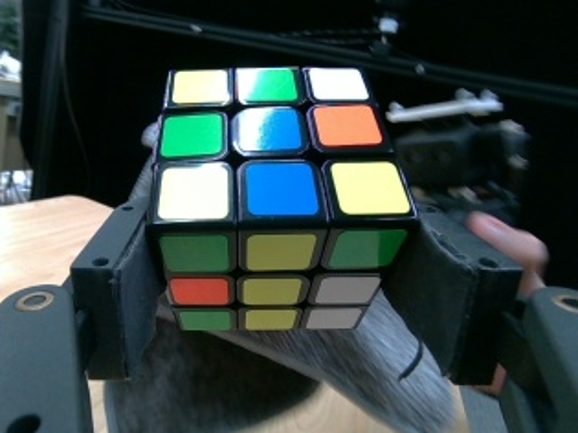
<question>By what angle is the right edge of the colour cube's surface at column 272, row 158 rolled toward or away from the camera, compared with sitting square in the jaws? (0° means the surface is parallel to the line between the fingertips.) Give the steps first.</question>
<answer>Normal (right, down, forward): x=0.07, y=-0.54, z=-0.84
Line between the fingertips: x=0.99, y=0.00, z=0.14
Result: toward the camera by 3 degrees</answer>
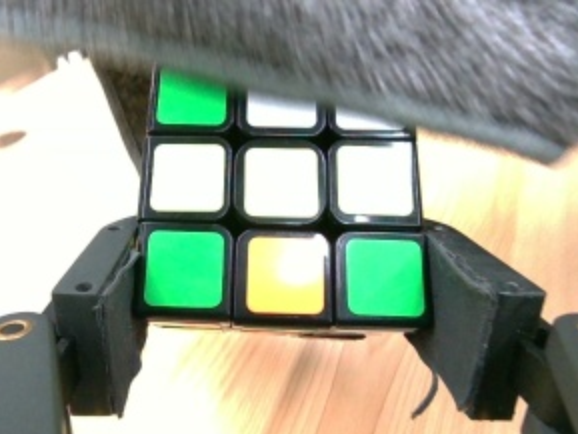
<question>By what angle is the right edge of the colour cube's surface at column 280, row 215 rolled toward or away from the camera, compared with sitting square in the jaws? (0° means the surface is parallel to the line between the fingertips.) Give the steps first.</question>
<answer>Normal (right, down, forward): x=0.08, y=-0.27, z=-0.96
Line between the fingertips: x=0.99, y=0.00, z=0.14
Result: toward the camera by 3 degrees</answer>
